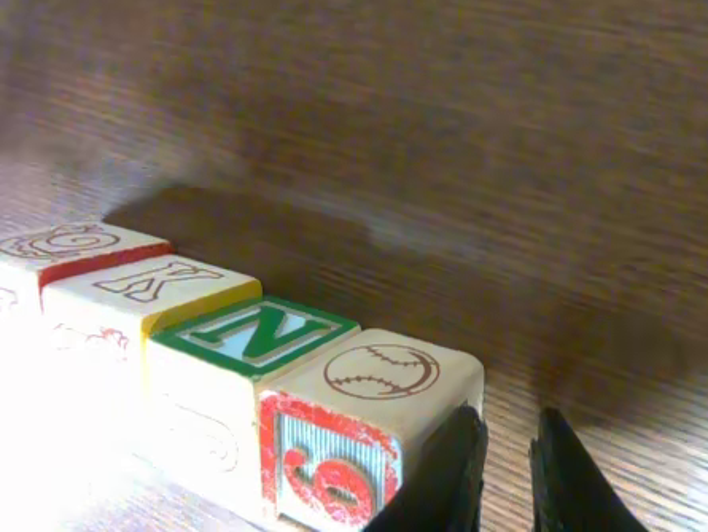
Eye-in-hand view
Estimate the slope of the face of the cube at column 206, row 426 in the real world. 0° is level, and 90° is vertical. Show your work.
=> Normal (right, down, forward): x=-0.61, y=0.23, z=-0.76
Up: x=-0.61, y=0.22, z=-0.76
Result: 0°
